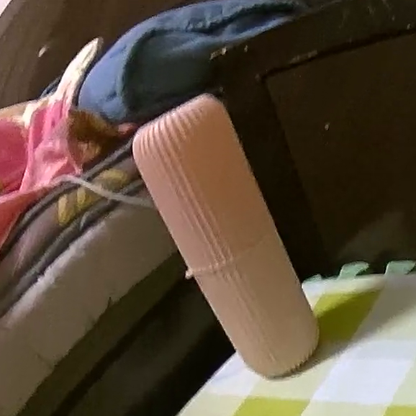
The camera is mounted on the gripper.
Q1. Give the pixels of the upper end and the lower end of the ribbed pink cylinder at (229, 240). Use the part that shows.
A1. (172, 110) and (294, 370)

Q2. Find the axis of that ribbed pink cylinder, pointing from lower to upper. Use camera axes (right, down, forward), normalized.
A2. (-0.44, -0.87, -0.20)

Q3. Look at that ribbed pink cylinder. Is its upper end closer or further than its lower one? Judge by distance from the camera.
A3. Closer

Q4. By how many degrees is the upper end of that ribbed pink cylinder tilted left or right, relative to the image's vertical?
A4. Left by 25 degrees

